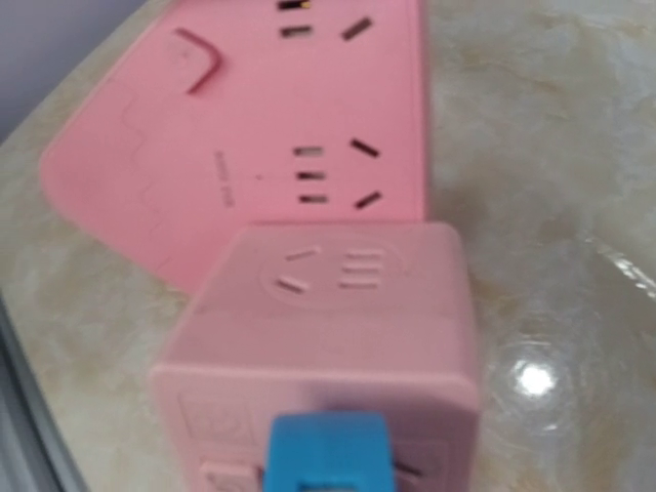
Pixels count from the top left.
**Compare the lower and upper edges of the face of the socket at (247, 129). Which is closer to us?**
upper

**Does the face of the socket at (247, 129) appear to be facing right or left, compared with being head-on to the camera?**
left

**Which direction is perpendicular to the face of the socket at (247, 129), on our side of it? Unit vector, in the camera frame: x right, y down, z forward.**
[-0.20, 0.44, -0.88]

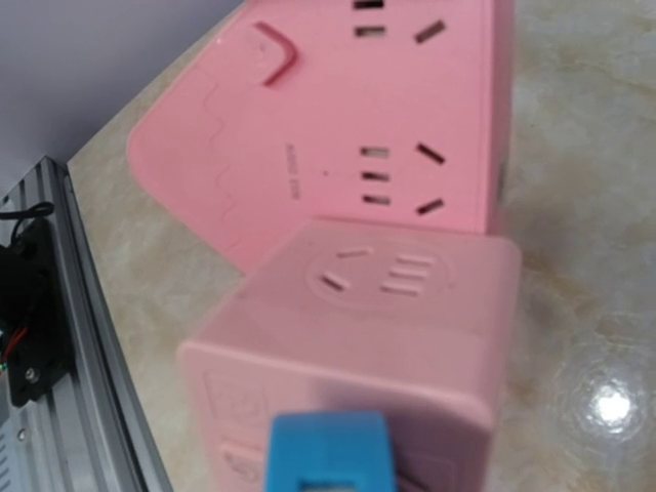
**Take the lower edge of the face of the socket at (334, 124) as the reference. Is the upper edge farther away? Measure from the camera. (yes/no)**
no

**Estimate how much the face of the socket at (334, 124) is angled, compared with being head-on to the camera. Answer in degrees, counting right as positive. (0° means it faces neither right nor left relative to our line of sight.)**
-25

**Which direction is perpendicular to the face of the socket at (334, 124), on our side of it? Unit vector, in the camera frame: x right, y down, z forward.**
[-0.43, 0.42, -0.80]

